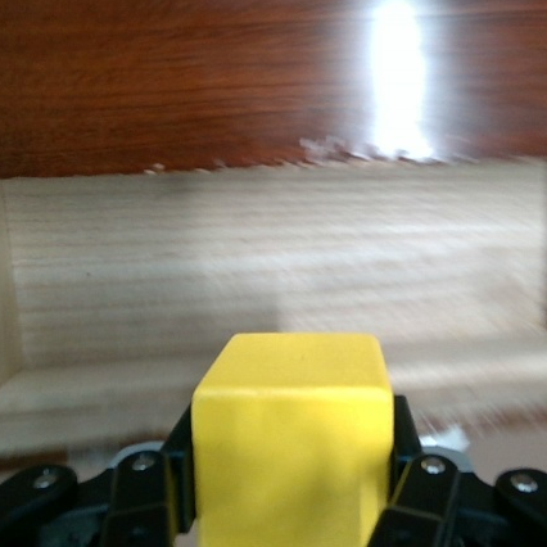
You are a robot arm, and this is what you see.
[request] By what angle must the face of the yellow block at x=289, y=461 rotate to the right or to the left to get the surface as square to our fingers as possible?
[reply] turn it 3° to the left
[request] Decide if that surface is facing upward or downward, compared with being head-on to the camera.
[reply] downward
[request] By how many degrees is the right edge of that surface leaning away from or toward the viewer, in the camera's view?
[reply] 1° toward the viewer
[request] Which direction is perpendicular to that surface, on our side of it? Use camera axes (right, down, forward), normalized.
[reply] [-0.06, 0.16, -0.99]
